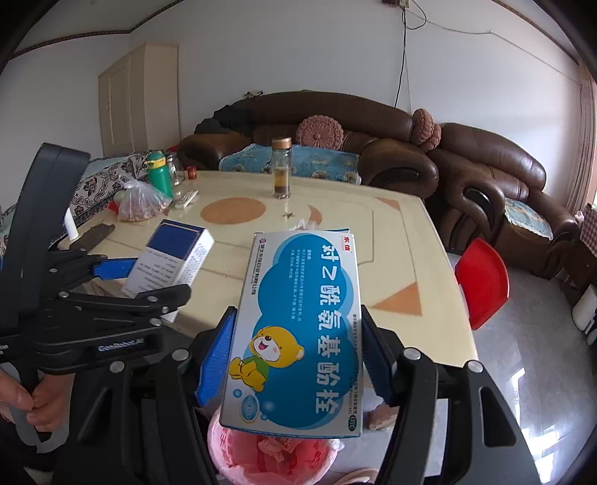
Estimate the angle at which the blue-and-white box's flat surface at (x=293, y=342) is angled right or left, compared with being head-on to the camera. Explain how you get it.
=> Normal (right, down, forward): x=-0.06, y=-0.63, z=-0.78
Result: 4° left
